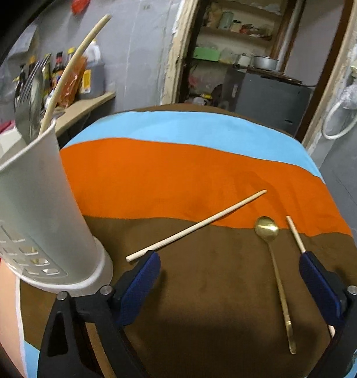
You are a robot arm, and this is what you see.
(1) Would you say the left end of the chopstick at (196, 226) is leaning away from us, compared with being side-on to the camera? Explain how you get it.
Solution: Ends: left (126, 260); right (267, 191)
Axis, right to left (right, down, forward): [-0.87, 0.30, -0.40]
Result: No.
